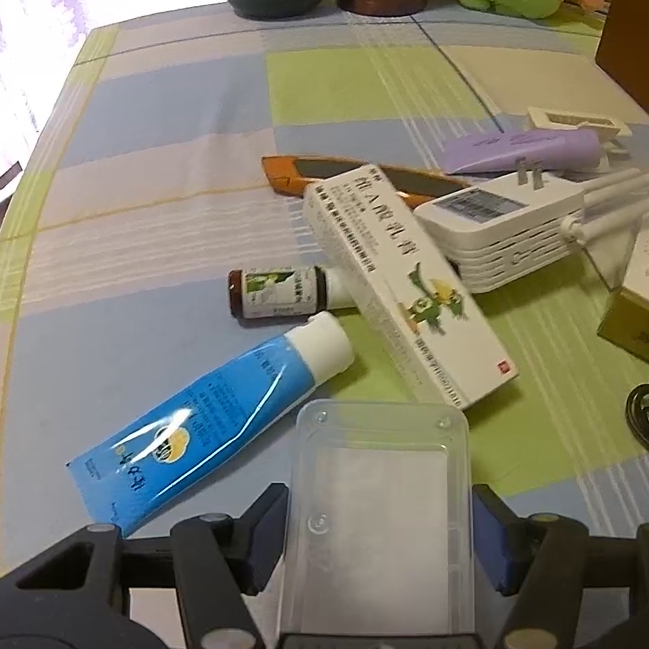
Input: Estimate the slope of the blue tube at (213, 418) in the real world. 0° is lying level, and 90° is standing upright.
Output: 11 degrees
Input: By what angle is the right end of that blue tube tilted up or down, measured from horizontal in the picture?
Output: 35 degrees up
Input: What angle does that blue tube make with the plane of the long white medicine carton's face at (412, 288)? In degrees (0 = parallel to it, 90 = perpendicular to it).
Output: 11 degrees
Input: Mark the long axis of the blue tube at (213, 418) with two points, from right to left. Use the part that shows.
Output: (344, 328) and (85, 510)
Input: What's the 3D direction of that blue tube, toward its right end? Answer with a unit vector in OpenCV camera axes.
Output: (0.83, -0.55, 0.12)
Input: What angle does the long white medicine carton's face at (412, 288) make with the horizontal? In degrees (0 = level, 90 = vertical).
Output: 14 degrees
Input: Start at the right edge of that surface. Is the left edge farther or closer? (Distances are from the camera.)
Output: Closer
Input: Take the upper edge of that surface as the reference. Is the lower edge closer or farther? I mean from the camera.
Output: Closer
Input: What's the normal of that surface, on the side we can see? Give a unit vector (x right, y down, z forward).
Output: (0.10, -0.40, -0.91)
